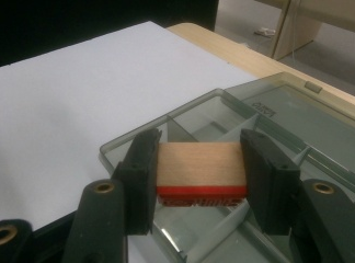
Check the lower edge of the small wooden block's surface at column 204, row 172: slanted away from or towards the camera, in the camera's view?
Towards the camera.
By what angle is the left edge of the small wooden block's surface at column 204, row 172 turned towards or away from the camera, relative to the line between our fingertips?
1° towards the camera.
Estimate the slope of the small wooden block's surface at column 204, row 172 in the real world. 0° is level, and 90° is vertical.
27°.
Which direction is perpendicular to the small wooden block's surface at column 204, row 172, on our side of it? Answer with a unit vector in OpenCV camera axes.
[0.02, -0.31, -0.95]
